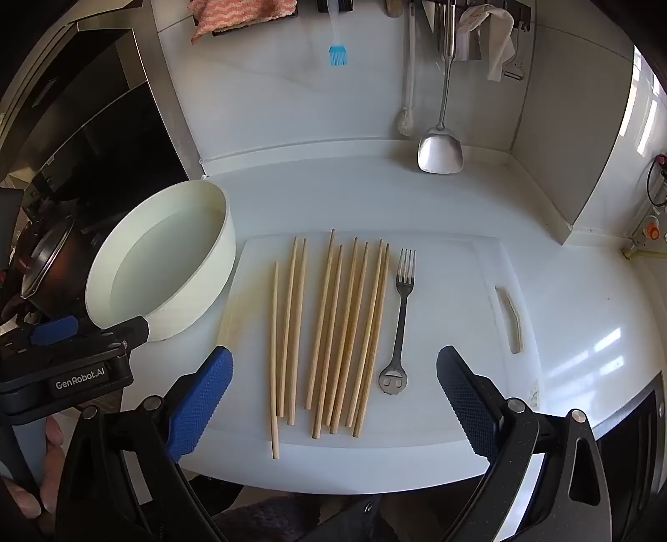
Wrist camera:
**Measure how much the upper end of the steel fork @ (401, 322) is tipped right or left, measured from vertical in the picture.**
7° right

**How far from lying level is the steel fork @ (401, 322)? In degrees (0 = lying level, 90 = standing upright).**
1°

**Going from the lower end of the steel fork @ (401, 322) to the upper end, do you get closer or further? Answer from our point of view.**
further

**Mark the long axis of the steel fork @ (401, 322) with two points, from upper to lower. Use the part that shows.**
(407, 249) and (391, 394)

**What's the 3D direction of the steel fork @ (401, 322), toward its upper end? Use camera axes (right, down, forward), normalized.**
[0.23, -0.79, 0.56]

